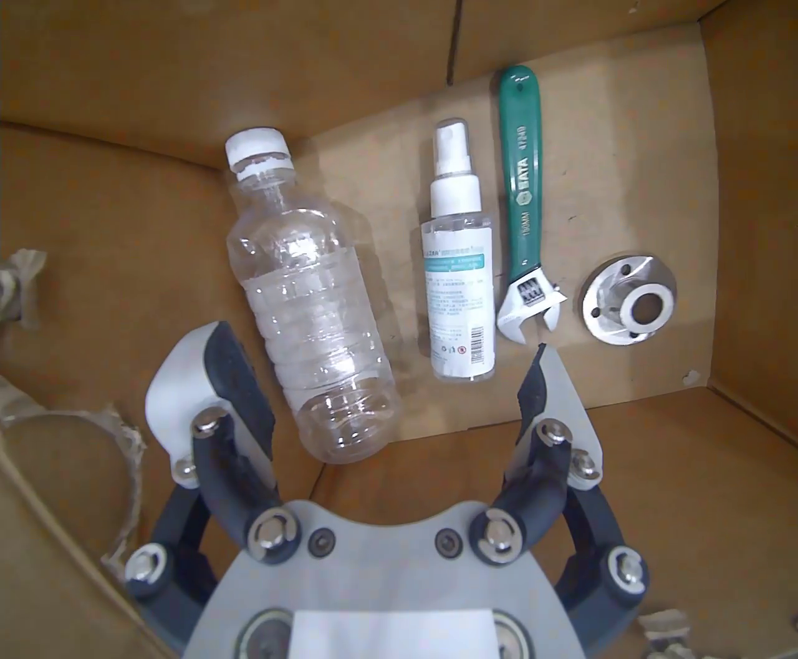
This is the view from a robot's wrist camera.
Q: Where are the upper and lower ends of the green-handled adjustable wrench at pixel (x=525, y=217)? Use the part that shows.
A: (x=514, y=66) and (x=531, y=343)
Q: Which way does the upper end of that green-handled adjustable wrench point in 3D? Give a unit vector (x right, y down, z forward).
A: [-0.17, -0.94, -0.30]
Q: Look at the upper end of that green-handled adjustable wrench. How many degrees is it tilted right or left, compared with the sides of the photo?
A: 3 deg left
